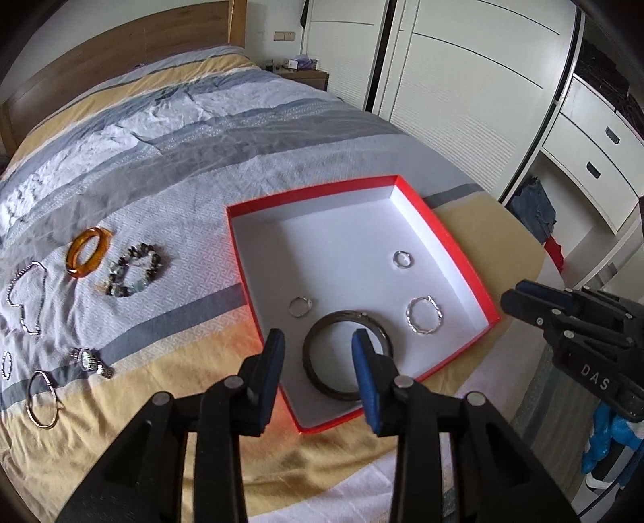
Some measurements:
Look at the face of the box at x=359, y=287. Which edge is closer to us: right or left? left
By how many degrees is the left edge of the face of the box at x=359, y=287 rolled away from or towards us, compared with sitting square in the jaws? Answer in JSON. {"direction": "towards", "degrees": 6}
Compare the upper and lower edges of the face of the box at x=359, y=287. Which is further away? upper
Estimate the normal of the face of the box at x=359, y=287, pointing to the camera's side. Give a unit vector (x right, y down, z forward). (0.12, -0.56, -0.82)
